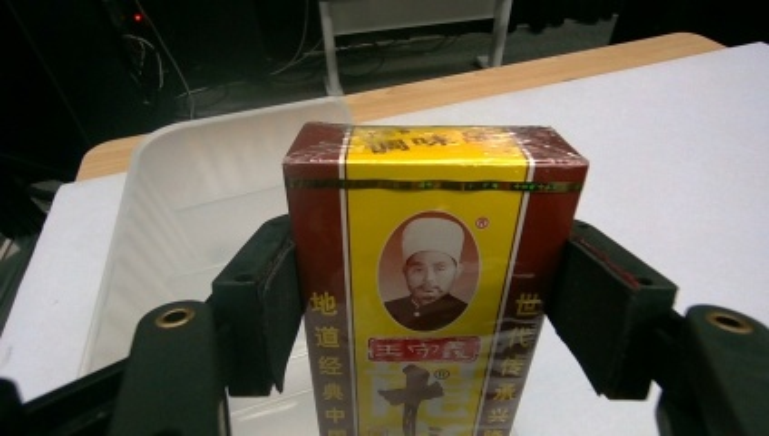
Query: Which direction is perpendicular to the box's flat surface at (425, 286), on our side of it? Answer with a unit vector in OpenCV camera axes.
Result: x=0.01, y=0.43, z=-0.90
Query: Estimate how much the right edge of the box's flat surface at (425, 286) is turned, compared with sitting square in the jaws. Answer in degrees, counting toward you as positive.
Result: 0
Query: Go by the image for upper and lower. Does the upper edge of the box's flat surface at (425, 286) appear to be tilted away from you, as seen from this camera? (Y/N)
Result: N
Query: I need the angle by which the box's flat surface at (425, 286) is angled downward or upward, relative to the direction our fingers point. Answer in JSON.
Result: {"direction": "down", "degrees": 8}
